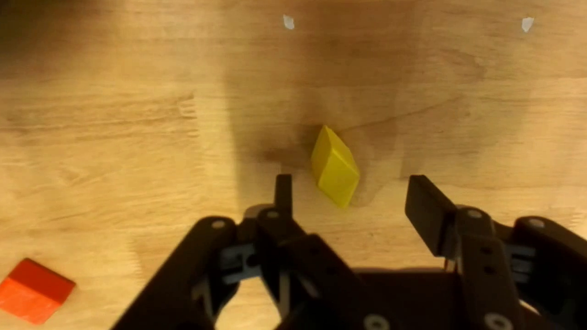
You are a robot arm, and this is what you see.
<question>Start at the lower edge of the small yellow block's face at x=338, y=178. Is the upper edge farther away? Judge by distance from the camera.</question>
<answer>no</answer>
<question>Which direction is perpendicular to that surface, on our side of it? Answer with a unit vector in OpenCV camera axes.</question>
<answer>[0.00, 0.42, -0.91]</answer>
